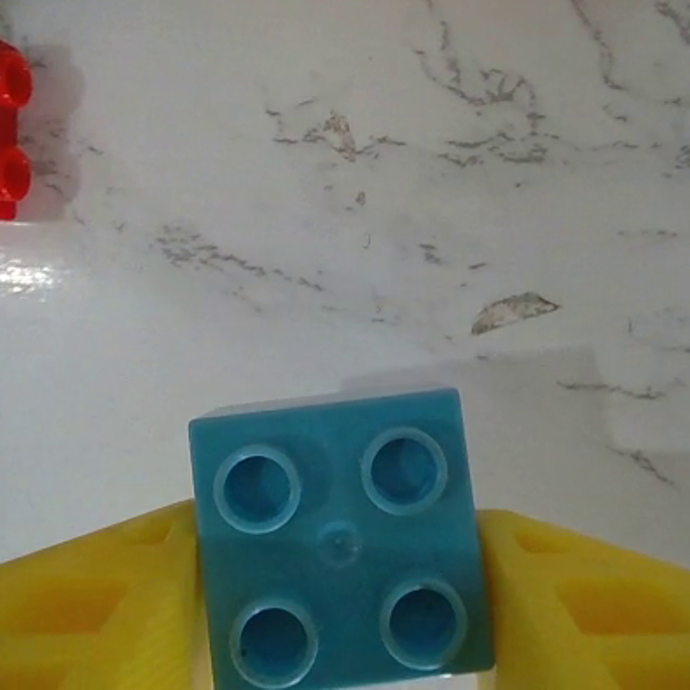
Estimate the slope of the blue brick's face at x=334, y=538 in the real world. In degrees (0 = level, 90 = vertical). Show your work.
Normal (right, down, forward): [0.02, 0.01, -1.00]
Up: [-0.10, 0.11, -0.99]
Result: 9°.
